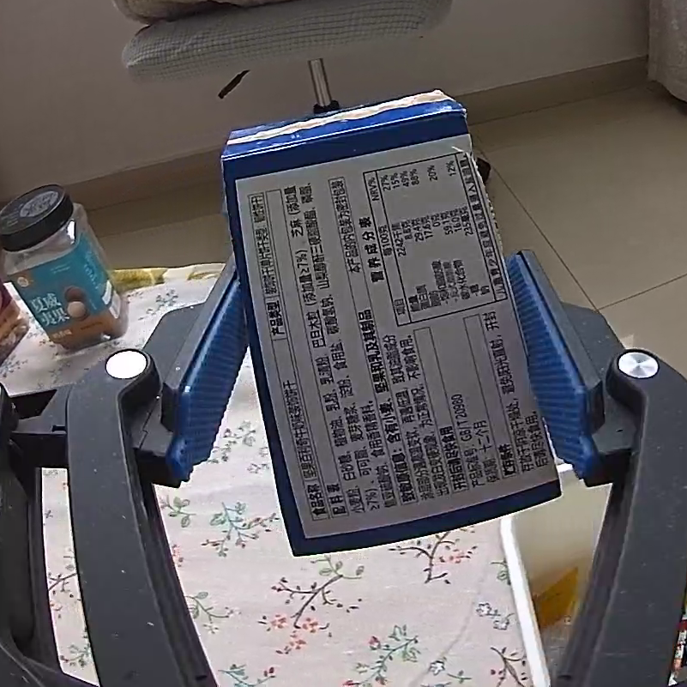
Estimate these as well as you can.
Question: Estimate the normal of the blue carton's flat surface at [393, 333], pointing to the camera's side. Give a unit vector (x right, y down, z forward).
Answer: (-0.06, -0.03, -1.00)

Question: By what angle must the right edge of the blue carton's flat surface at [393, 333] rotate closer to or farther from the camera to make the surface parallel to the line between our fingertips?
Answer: Turn it closer to the camera by 1°.

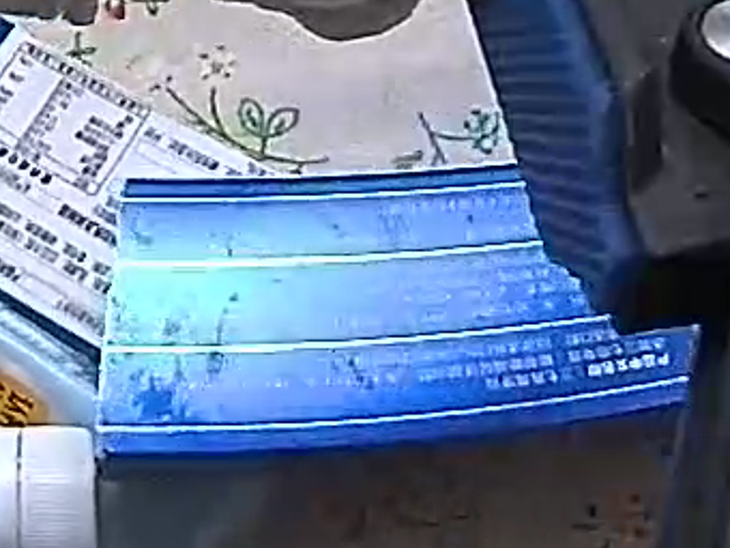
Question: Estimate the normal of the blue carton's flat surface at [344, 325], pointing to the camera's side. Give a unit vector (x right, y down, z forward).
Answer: (0.21, -0.44, -0.88)

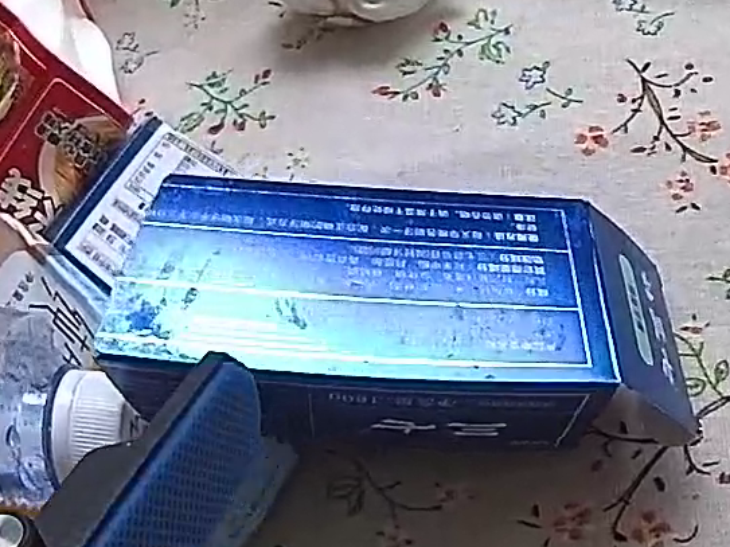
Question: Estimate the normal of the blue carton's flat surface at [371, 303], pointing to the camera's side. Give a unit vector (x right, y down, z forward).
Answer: (0.05, -0.62, -0.78)

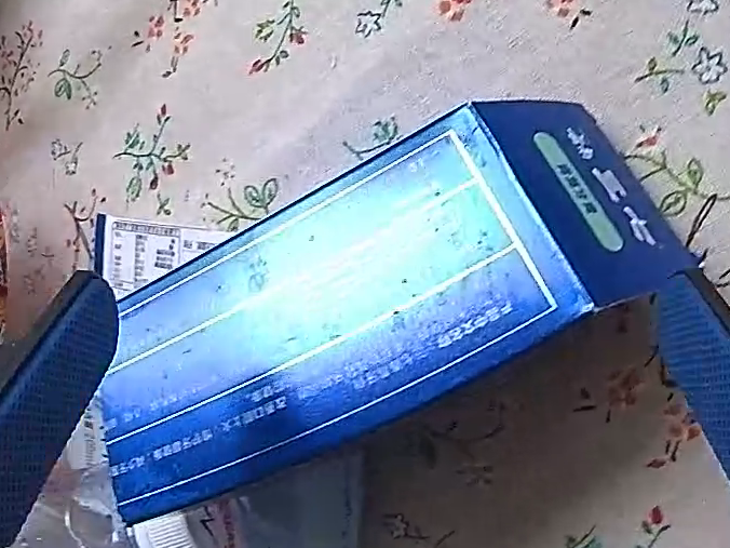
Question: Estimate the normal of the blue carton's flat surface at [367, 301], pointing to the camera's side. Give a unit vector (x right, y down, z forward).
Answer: (-0.35, -0.30, -0.89)

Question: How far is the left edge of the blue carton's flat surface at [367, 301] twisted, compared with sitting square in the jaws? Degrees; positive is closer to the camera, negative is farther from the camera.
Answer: -19

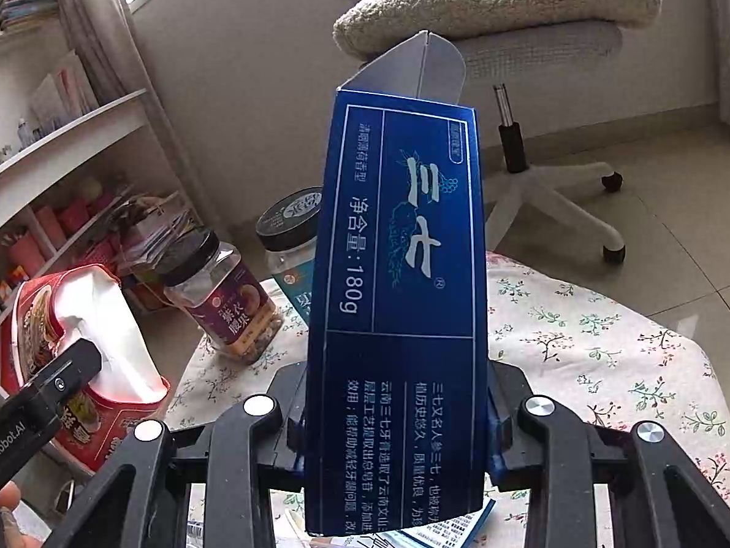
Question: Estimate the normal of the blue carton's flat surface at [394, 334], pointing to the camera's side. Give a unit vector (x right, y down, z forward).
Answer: (0.12, -0.16, -0.98)

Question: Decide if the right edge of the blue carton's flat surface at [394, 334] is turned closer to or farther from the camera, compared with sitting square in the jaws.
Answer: Farther from the camera.

